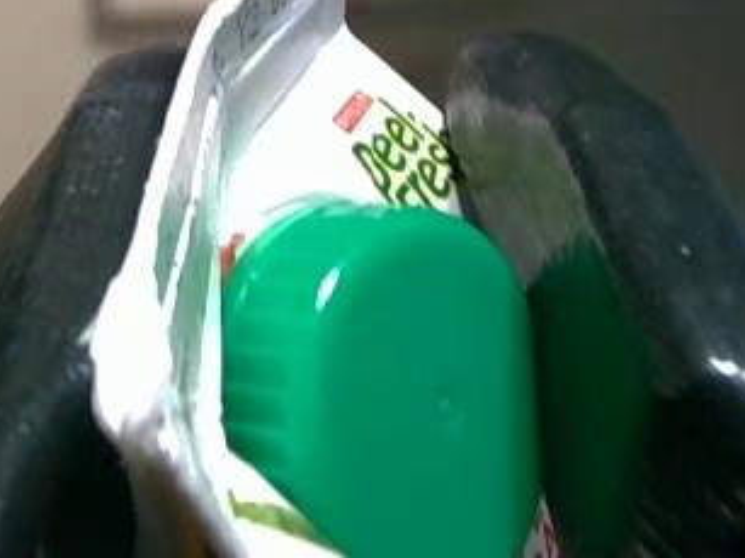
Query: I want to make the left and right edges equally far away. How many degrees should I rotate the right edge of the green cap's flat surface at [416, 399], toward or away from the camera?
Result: Turn it toward the camera by 34 deg.
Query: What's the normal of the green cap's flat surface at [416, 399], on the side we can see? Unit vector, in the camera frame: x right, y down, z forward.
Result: [0.52, 0.05, -0.85]
